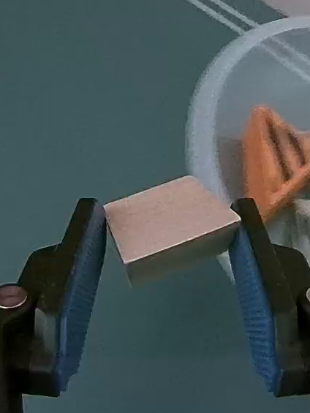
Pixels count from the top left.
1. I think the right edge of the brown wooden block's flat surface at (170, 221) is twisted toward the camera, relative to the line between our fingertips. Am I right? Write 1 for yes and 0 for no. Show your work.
Normal (right, down, forward): x=-0.25, y=-0.80, z=-0.55
Line between the fingertips: x=1.00, y=0.01, z=-0.02
Result: 1
